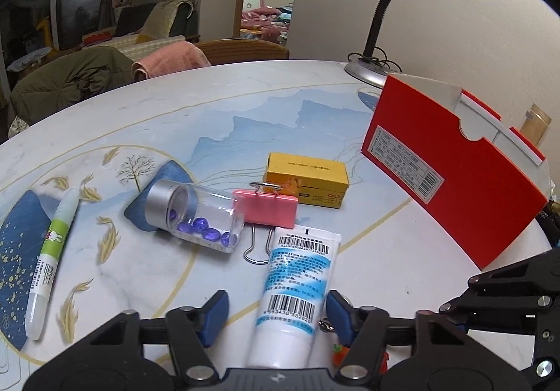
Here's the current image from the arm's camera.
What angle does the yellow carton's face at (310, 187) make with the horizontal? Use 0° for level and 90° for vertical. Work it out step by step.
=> Normal (right, down, forward): (-0.03, 0.65, -0.76)
Up: (0.14, -0.72, -0.68)
Result: 87 degrees
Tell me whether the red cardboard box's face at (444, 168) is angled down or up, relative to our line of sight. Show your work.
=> Normal (right, down, forward): (-0.82, 0.31, -0.49)
Result: Down
